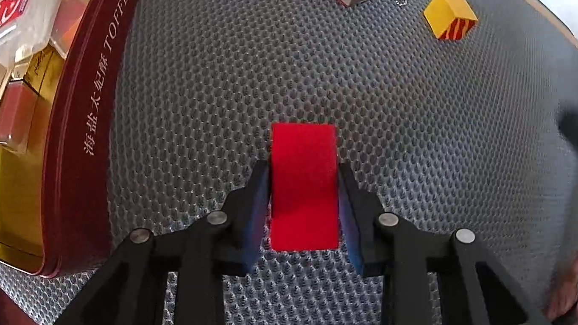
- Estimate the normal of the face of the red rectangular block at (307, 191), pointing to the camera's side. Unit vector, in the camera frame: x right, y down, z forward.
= (-0.01, -0.11, -0.99)
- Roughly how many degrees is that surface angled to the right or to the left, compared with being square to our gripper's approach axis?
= 1 deg to the right
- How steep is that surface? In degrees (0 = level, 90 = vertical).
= 9 deg
